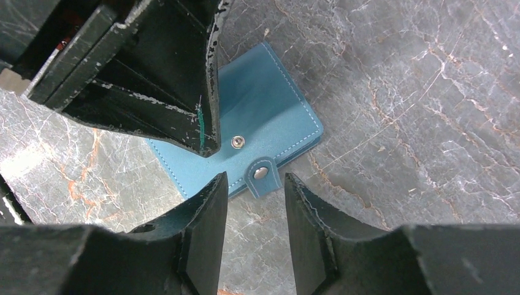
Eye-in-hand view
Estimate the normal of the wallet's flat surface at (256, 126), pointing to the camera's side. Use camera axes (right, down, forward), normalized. [-0.02, 0.05, -1.00]
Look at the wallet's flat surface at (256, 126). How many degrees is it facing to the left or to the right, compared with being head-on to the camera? 2° left.
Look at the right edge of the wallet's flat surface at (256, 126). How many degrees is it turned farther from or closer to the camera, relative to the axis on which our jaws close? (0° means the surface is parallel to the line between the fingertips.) 1° closer.
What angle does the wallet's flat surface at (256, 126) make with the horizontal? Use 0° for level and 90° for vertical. 3°.
